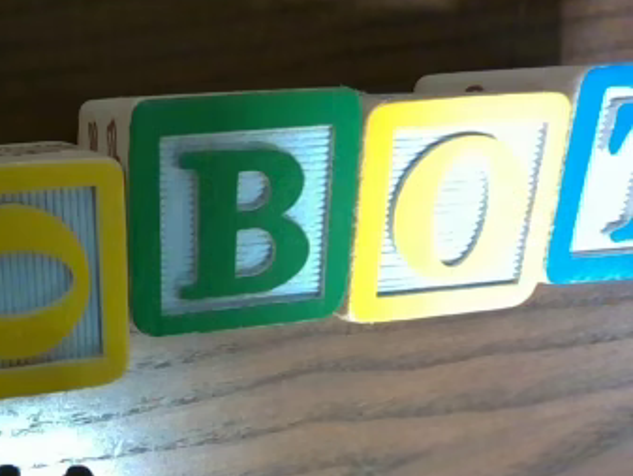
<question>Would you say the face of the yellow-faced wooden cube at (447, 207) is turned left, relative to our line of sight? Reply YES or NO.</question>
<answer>NO</answer>
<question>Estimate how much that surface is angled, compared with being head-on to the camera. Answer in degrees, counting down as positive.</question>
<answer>14</answer>
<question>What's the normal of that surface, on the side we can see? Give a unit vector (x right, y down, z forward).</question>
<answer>[0.52, 0.22, -0.82]</answer>
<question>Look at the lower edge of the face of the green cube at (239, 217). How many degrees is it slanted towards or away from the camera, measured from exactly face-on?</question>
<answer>Away by 12°.</answer>
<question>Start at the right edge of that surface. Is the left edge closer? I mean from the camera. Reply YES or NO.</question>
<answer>YES</answer>
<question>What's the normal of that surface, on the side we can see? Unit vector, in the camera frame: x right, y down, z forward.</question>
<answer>[0.53, 0.22, -0.82]</answer>
